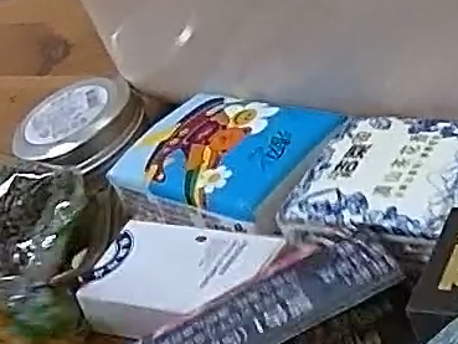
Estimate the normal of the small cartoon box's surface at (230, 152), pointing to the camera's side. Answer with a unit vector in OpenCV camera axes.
[-0.34, -0.77, -0.54]

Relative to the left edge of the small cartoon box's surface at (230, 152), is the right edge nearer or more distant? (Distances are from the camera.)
Nearer

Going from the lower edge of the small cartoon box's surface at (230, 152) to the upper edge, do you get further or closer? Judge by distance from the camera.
Further

